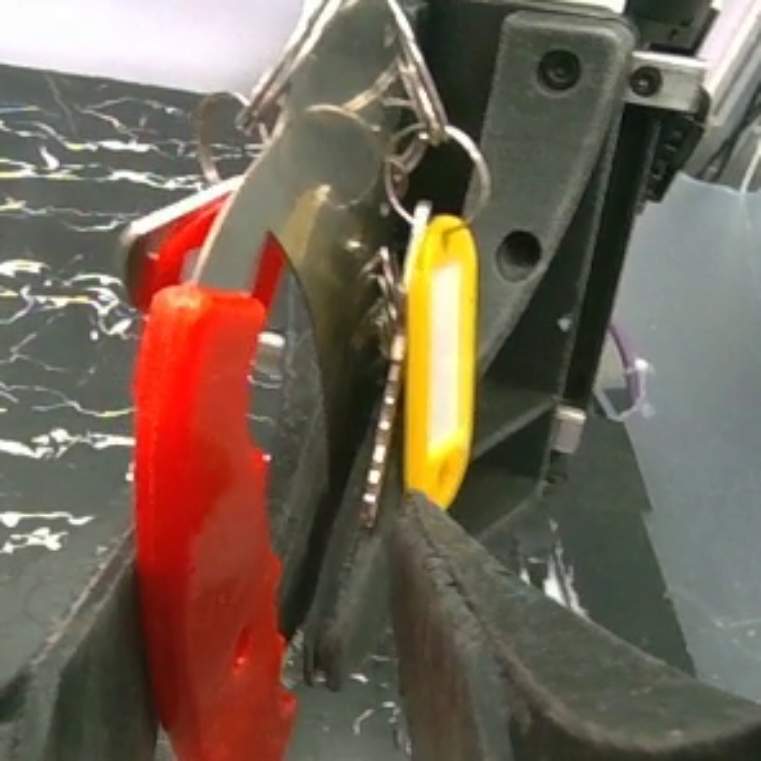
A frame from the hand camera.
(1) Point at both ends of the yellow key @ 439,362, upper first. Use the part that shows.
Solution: 445,217 and 433,506
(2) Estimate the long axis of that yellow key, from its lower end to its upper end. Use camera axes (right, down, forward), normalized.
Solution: x=0.04, y=-1.00, z=0.01
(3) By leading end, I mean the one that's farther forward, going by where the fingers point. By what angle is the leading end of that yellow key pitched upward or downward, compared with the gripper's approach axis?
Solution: 39° upward
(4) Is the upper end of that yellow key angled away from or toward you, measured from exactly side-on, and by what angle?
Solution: 2° away from me
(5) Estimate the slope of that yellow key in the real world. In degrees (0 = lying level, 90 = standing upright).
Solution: 43°
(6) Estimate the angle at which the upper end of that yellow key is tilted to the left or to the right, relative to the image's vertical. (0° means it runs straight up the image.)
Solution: 2° to the right
